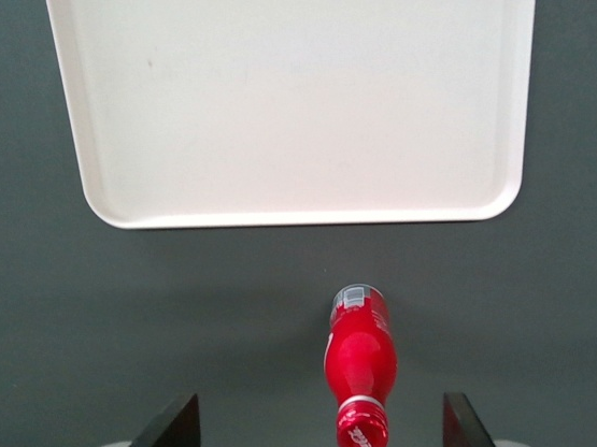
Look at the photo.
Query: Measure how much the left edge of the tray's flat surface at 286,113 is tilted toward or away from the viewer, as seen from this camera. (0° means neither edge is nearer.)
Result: 8° away
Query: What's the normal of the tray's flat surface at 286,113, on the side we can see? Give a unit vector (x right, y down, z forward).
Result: (-0.11, 0.17, -0.98)
